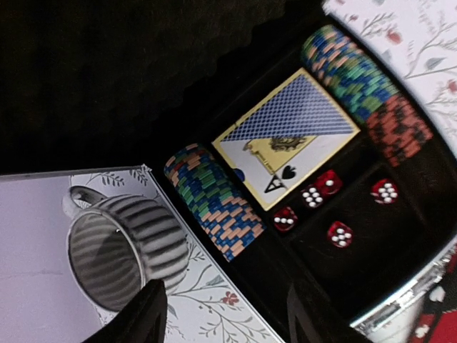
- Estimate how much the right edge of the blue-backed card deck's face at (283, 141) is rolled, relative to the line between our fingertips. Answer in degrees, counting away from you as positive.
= -13
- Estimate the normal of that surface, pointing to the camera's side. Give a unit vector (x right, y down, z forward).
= [-0.23, -0.04, -0.97]
